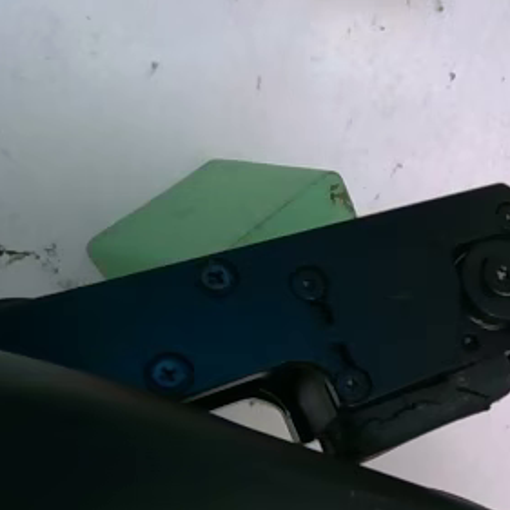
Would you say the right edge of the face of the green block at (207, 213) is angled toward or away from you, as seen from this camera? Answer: toward
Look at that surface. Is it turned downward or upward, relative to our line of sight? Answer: up
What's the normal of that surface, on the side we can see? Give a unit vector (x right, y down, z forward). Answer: (-0.41, -0.80, -0.44)
